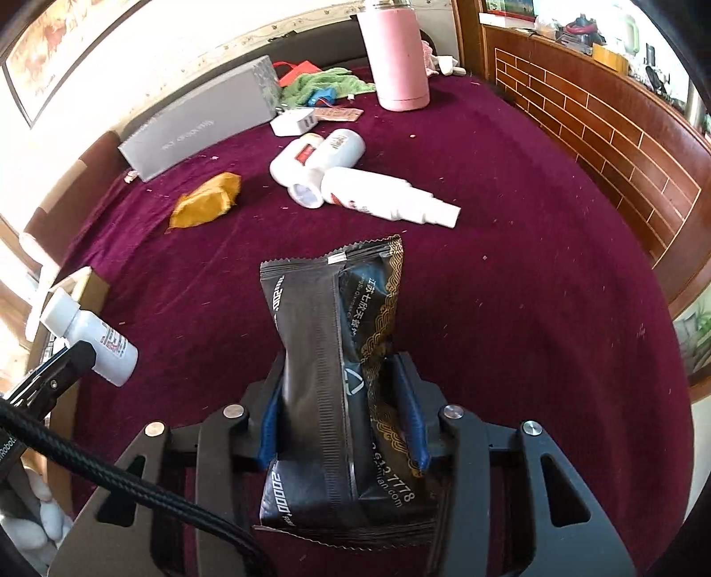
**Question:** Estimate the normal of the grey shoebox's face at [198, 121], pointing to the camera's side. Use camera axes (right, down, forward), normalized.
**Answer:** x=0.13, y=0.83, z=-0.55

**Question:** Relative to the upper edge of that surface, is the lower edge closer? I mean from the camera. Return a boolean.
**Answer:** False

